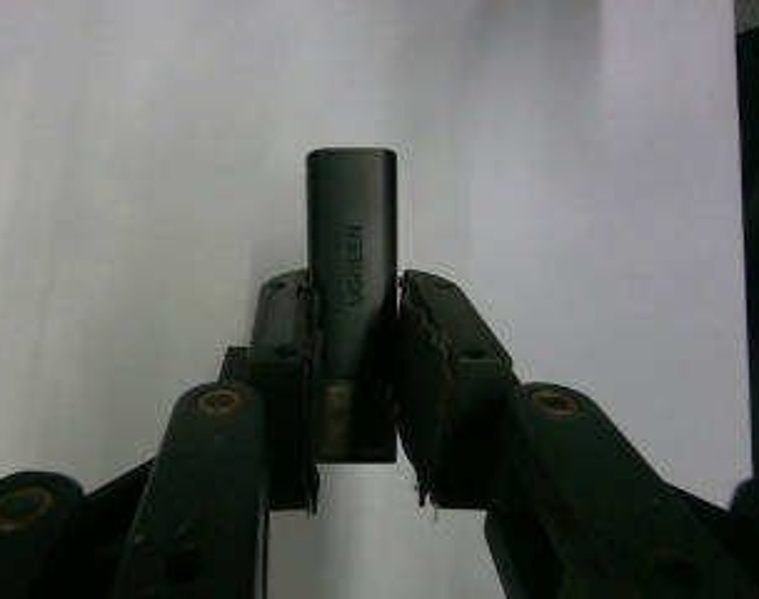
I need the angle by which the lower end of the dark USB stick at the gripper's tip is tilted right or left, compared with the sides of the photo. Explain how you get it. Ends: lower (356, 461); upper (356, 149)
Result: 0°
